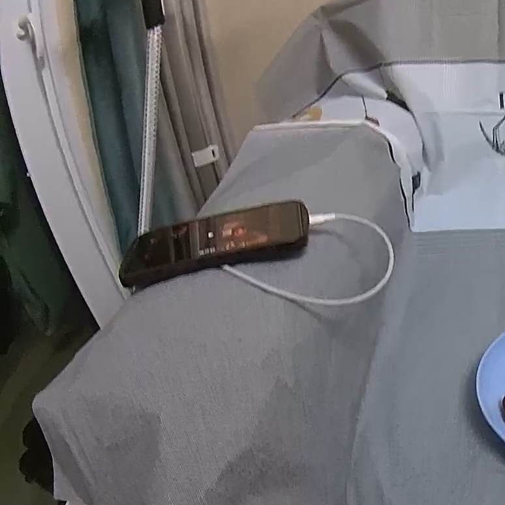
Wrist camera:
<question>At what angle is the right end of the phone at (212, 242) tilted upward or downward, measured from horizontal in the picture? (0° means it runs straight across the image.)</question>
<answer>13° up</answer>
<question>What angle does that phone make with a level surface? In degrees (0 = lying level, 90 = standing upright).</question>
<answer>9°</answer>
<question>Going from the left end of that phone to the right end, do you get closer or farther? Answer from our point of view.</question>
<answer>closer</answer>
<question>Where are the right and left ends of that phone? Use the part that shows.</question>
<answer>(310, 223) and (117, 266)</answer>
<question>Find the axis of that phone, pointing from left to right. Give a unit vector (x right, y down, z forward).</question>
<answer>(0.98, -0.16, -0.09)</answer>
